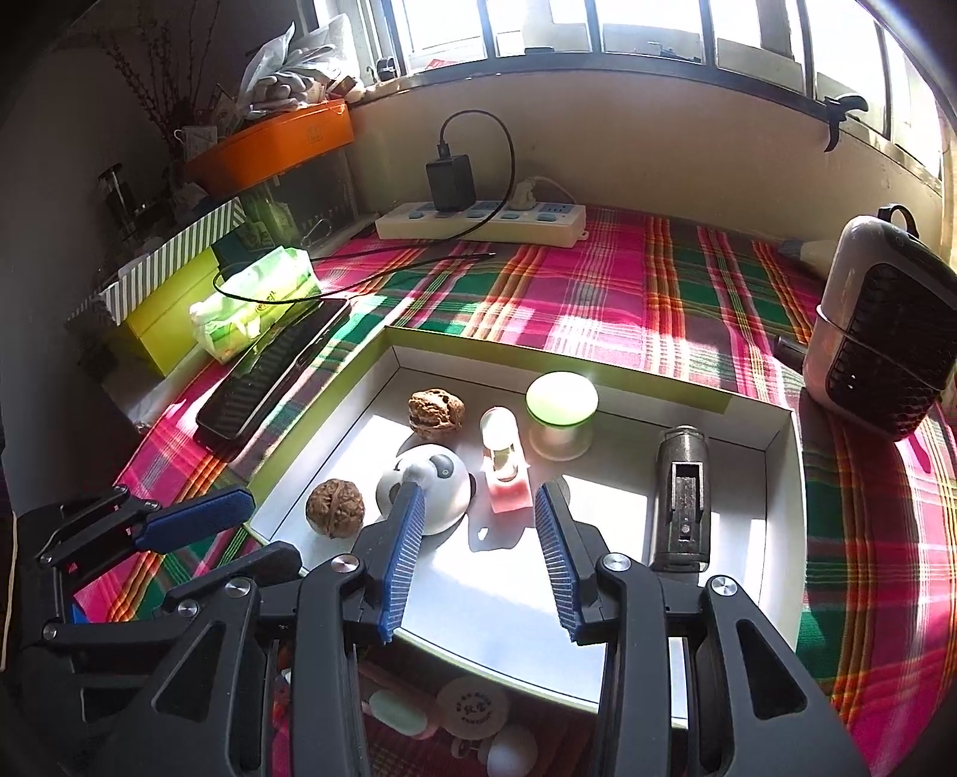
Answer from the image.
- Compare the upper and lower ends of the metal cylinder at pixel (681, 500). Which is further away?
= upper
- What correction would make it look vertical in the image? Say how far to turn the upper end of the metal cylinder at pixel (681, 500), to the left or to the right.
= turn it left by 1 deg
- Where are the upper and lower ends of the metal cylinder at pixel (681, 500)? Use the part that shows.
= (680, 426) and (677, 573)
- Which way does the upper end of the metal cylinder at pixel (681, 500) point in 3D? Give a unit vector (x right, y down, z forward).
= (0.26, -0.77, 0.58)
